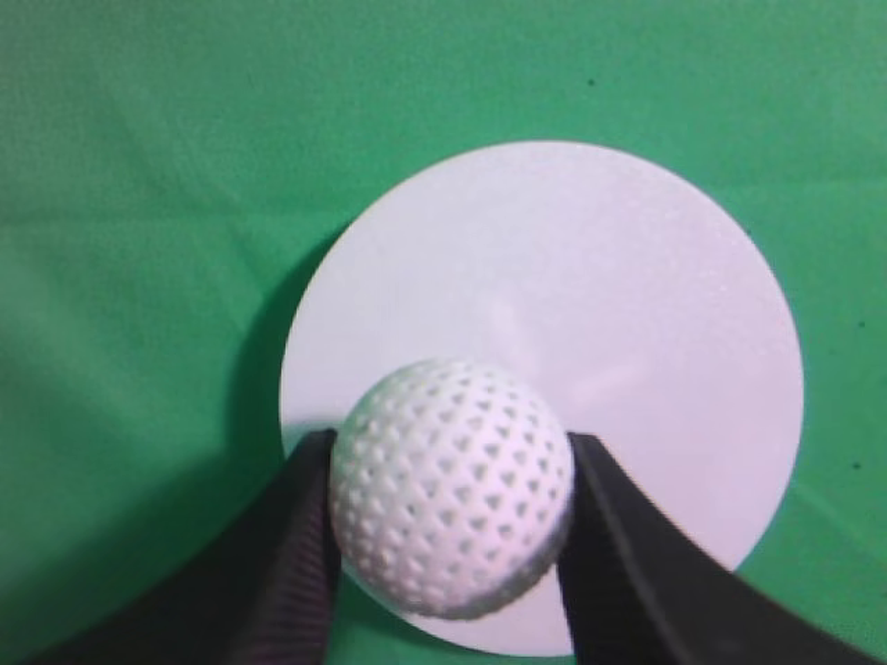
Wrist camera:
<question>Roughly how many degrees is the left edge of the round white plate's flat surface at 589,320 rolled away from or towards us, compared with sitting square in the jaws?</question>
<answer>Away from us by 2°.</answer>
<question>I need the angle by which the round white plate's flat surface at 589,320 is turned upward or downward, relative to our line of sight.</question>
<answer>Downward by 7°.</answer>
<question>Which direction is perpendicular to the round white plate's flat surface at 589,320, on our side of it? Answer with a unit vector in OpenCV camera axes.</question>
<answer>x=-0.04, y=0.13, z=-0.99</answer>
